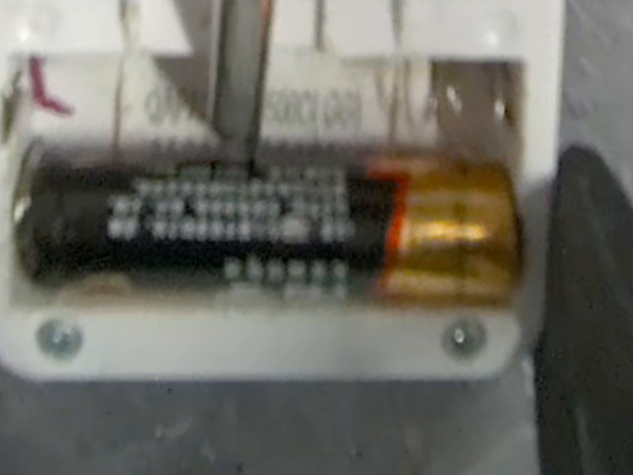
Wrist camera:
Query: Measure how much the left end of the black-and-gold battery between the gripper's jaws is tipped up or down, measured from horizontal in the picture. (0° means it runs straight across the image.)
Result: Up by 3°
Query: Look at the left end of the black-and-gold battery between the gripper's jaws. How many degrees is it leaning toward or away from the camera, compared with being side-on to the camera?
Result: Toward the camera by 3°
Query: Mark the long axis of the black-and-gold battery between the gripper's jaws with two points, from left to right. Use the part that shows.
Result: (14,217) and (520,242)
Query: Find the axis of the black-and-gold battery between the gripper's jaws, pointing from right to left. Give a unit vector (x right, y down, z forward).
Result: [-1.00, -0.02, -0.09]
